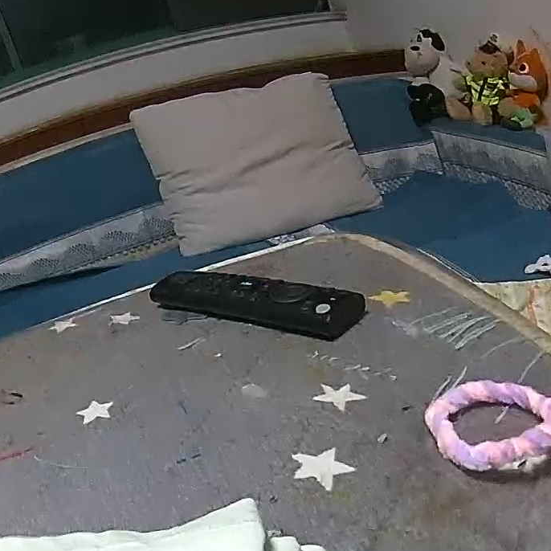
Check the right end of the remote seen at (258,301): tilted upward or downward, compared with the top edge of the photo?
Down
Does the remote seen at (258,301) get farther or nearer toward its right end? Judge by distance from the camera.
Nearer
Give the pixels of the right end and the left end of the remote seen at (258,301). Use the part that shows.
(364,322) and (151,284)
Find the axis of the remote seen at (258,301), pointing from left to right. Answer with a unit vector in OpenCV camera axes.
(0.76, 0.10, -0.64)
